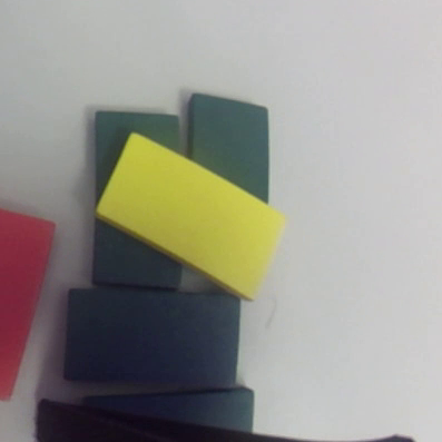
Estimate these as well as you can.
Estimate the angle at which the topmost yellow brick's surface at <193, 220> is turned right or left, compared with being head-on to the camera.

11 degrees right

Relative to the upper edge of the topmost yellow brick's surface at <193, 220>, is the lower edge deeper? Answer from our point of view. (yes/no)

no

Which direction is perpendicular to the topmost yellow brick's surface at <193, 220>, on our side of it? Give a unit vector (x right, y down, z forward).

[0.24, -0.20, -0.95]

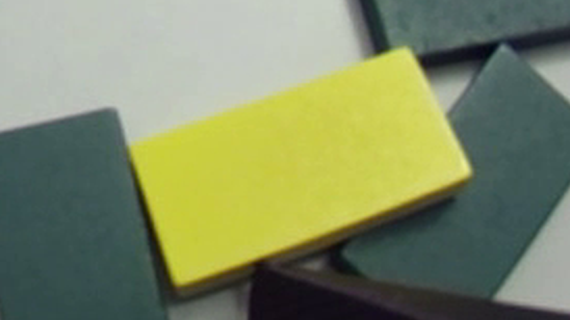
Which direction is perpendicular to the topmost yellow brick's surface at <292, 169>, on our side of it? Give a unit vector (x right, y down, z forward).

[0.08, -0.30, -0.95]

